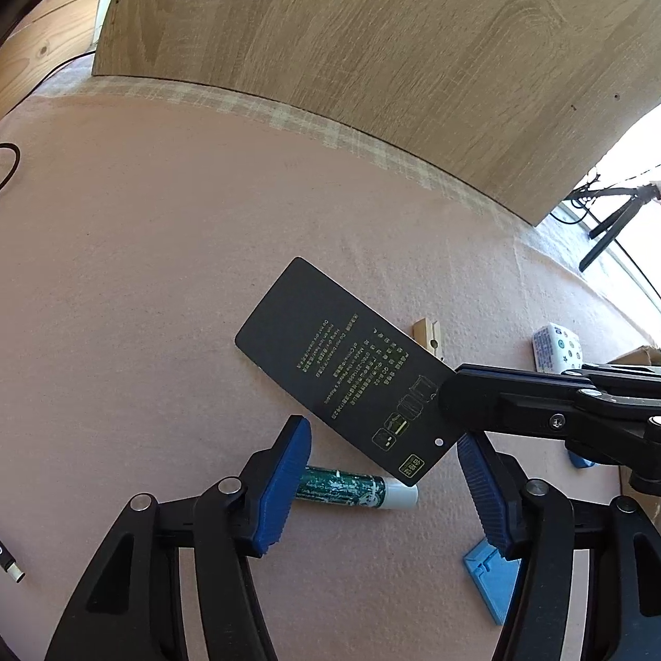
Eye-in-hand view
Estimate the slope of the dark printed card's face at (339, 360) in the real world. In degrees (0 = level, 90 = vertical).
52°.
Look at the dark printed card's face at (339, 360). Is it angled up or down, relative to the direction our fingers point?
Up.
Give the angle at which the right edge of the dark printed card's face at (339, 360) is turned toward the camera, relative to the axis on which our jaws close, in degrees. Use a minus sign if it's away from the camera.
16
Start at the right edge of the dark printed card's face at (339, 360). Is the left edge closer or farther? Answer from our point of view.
Farther.
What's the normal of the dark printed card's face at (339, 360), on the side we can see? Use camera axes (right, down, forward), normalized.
(-0.43, 0.03, -0.90)
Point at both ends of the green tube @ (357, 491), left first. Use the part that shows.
(297, 480) and (418, 498)
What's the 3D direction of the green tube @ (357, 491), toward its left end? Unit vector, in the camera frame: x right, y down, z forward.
(-0.89, -0.35, -0.28)
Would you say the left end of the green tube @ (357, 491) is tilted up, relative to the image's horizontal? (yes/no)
Yes.
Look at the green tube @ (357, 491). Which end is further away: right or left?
The right end.
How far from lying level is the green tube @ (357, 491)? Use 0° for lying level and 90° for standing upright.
4°.
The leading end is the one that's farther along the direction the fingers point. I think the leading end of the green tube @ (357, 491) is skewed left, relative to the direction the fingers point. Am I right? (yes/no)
No.
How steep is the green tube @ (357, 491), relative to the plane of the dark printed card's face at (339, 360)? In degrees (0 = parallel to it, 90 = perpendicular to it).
39°.
